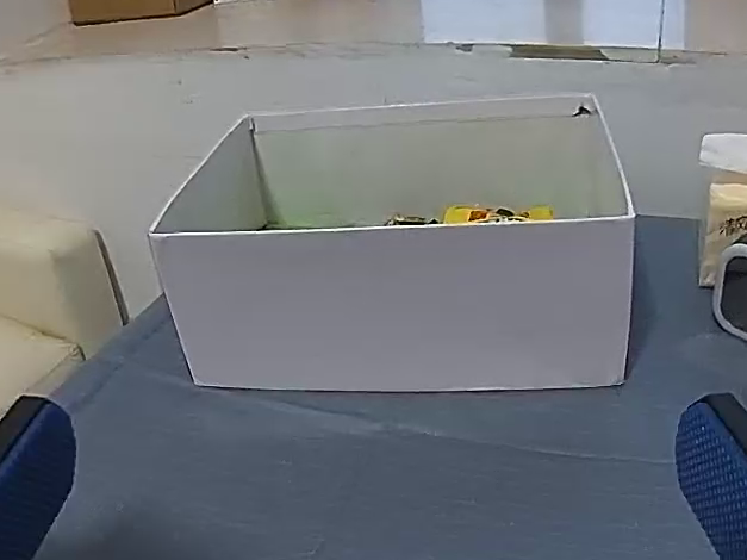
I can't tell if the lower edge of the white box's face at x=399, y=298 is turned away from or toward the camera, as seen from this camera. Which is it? away
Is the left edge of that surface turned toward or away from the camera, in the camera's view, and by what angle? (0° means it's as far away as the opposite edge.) 8 degrees away
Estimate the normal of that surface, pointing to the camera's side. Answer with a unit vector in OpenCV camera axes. x=-0.14, y=0.55, z=-0.82
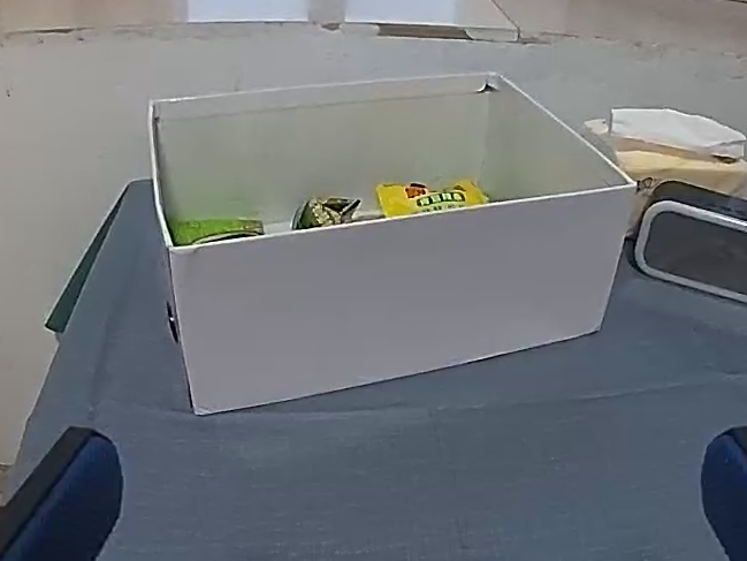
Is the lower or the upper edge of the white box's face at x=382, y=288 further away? lower
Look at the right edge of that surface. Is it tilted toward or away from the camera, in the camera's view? away
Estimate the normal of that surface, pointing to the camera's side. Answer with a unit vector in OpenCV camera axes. x=0.32, y=0.58, z=-0.75
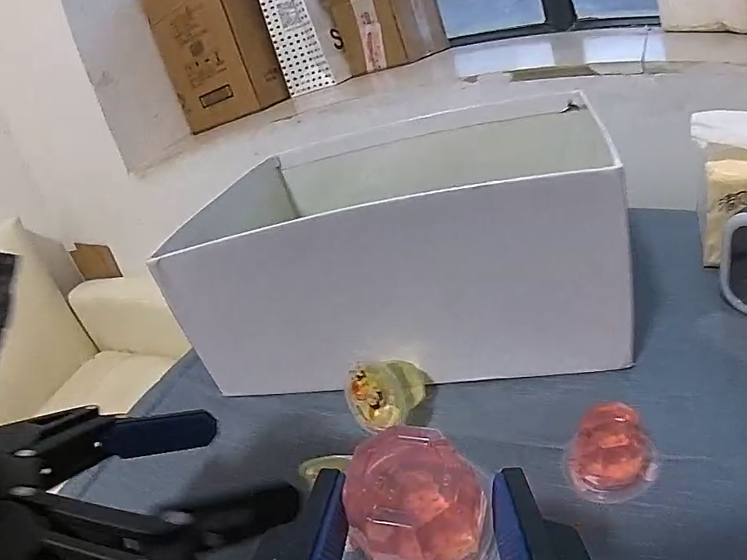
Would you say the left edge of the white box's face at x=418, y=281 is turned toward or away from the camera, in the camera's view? away
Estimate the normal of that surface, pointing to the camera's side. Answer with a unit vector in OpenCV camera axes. x=-0.25, y=0.53, z=-0.81
